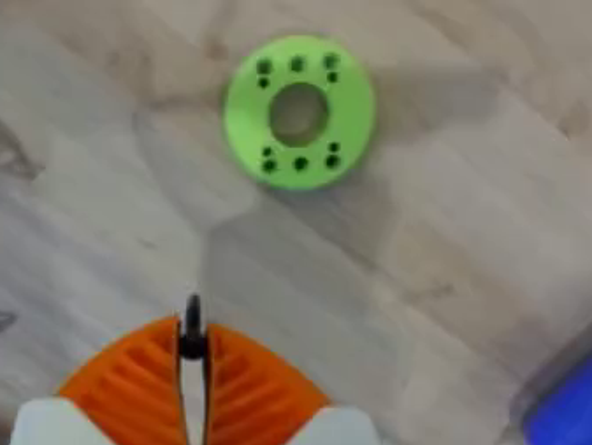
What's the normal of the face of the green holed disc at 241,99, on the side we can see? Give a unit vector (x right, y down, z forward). x=0.09, y=0.20, z=-0.97
